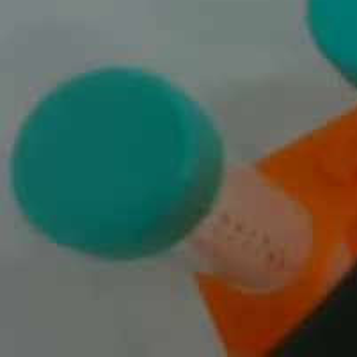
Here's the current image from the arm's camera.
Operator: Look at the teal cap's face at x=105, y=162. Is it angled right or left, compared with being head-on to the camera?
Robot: left
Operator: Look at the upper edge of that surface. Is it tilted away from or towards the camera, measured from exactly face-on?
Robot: away
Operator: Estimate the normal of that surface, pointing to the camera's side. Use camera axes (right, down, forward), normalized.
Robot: x=-0.29, y=-0.20, z=-0.94
